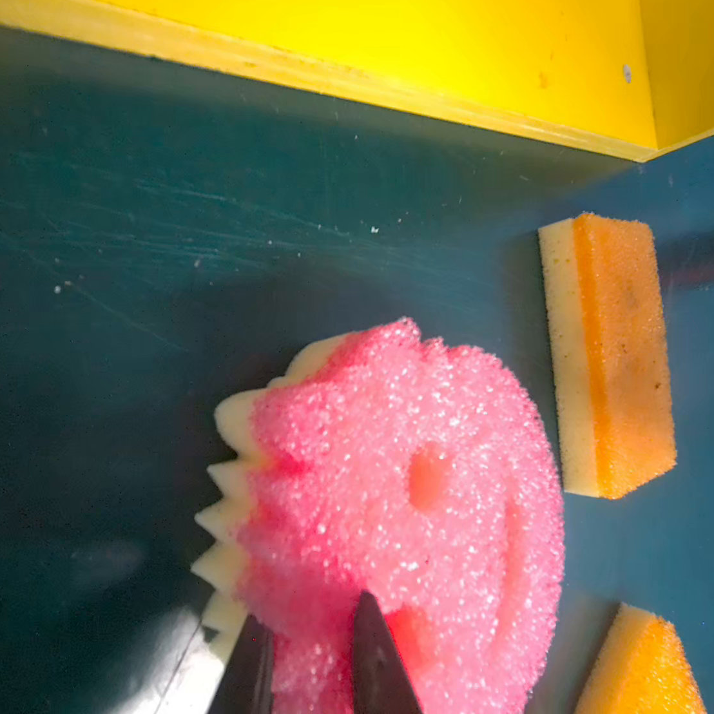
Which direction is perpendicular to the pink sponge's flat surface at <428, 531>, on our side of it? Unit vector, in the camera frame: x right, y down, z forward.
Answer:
x=0.65, y=-0.16, z=-0.75
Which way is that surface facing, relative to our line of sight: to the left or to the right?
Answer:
To the right
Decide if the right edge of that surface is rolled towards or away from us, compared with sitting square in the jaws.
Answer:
Away from us
